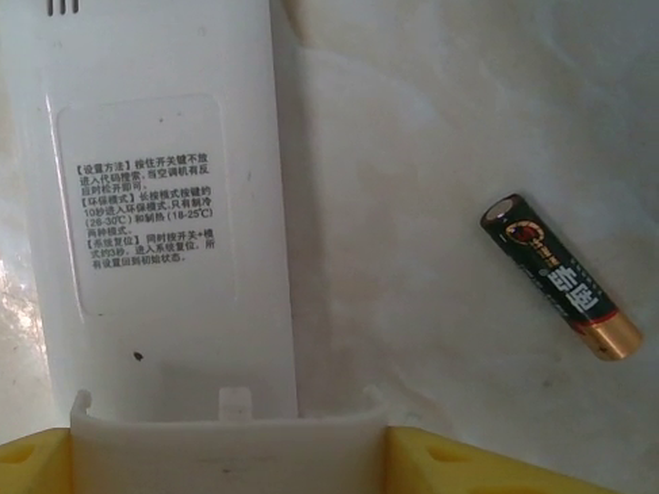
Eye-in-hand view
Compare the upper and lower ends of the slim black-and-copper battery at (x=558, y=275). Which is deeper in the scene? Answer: lower
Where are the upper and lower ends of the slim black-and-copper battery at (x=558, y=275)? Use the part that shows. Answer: (x=496, y=202) and (x=628, y=355)
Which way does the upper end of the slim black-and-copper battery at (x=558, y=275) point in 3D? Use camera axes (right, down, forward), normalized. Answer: x=-0.66, y=-0.72, z=-0.21
